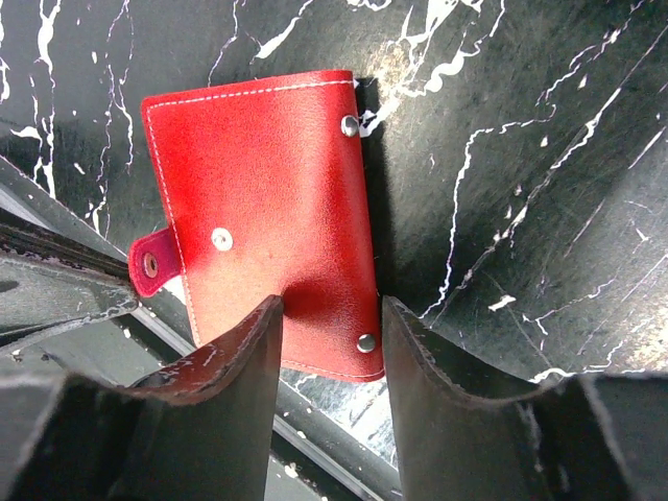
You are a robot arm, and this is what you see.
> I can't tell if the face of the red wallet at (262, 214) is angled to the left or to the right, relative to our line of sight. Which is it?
left
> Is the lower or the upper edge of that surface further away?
lower
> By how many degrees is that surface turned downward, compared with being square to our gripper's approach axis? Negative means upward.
-28
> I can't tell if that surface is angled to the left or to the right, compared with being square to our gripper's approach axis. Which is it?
left
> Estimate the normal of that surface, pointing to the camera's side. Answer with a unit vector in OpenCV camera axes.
(-0.34, 0.34, -0.88)
